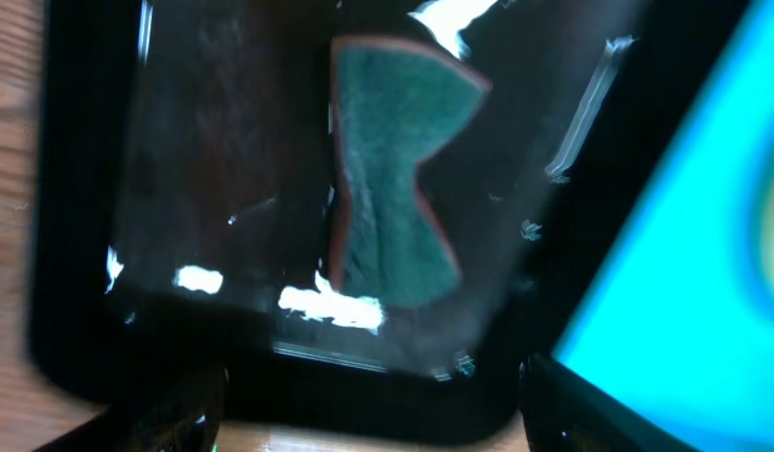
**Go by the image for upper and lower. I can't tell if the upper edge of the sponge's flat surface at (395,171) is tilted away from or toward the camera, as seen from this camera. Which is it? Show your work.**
Normal (right, down, forward): [0.13, 0.37, -0.92]
Result: Toward

